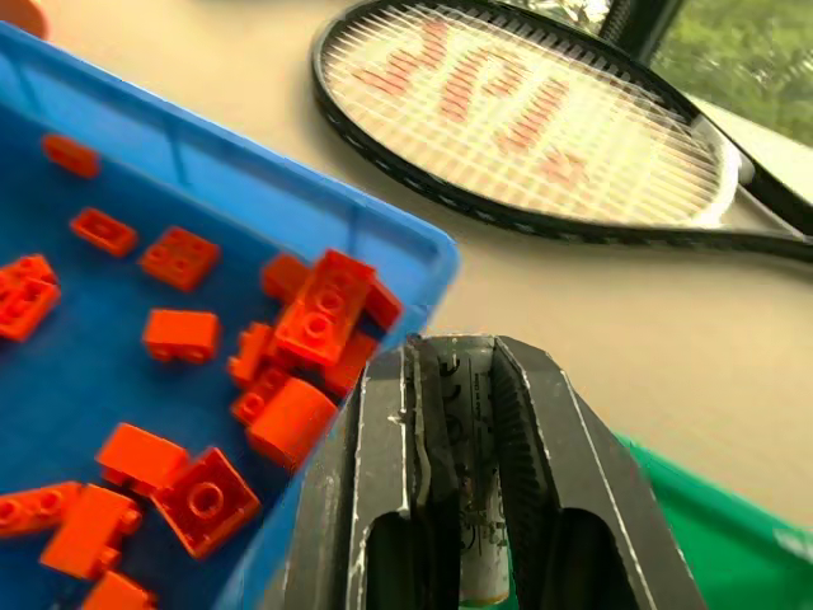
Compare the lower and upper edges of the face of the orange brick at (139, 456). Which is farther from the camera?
Upper.

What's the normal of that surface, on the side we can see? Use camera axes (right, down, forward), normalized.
(0.13, -0.57, -0.81)

